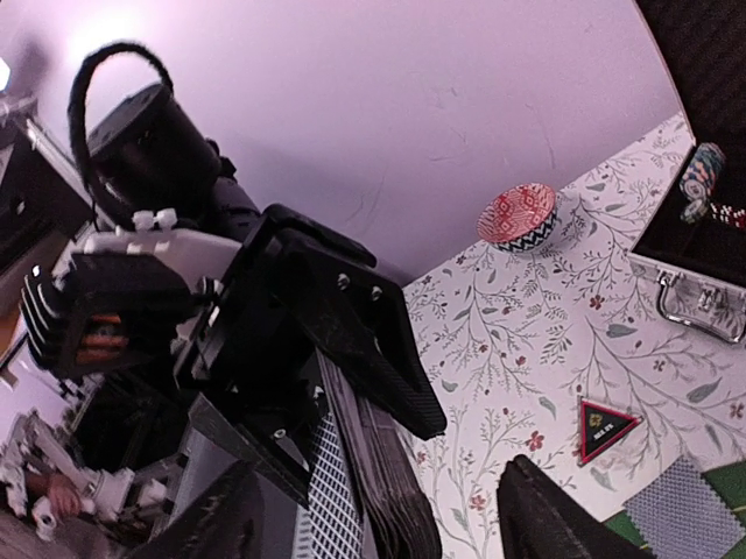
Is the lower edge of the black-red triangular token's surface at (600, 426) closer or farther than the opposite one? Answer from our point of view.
closer
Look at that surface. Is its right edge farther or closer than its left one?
closer
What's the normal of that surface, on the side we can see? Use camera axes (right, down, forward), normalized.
[-0.56, -0.68, -0.48]
